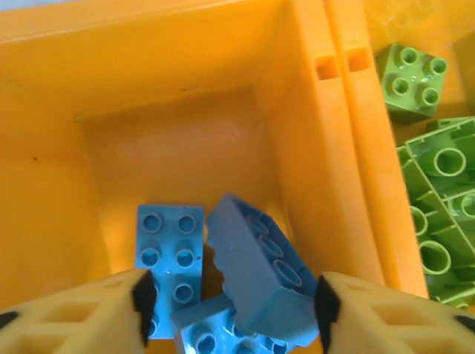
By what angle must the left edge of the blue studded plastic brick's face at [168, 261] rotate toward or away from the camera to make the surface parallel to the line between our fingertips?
turn it away from the camera by 3 deg
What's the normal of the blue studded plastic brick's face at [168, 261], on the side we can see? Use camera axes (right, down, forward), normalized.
x=0.07, y=-0.04, z=-1.00
